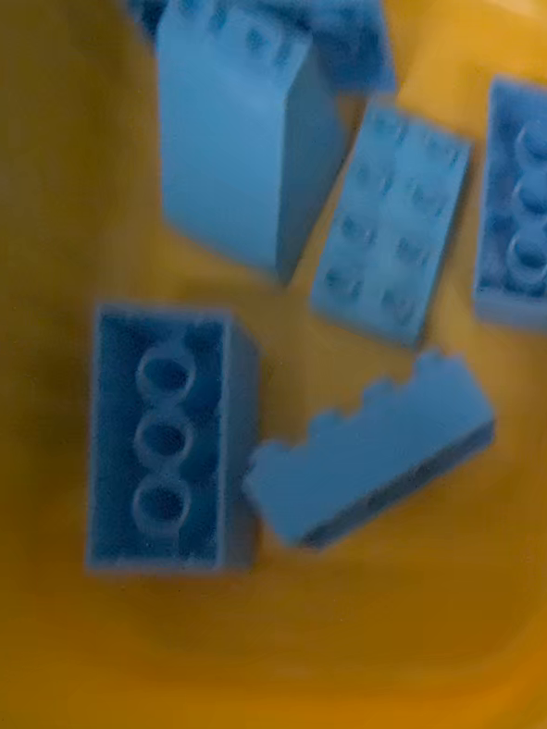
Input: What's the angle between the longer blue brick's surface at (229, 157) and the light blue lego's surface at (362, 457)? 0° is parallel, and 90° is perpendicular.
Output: 40°
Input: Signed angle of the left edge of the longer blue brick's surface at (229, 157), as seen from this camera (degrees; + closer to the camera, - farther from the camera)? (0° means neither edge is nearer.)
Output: -35
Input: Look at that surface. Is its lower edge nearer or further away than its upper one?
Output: further away
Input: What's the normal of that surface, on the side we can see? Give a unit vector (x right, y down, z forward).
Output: (-0.54, 0.34, -0.77)
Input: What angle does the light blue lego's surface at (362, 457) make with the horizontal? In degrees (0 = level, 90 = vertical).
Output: 0°
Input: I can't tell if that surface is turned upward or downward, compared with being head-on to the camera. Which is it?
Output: upward
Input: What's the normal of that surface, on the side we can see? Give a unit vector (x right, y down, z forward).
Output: (-0.29, -0.28, -0.92)
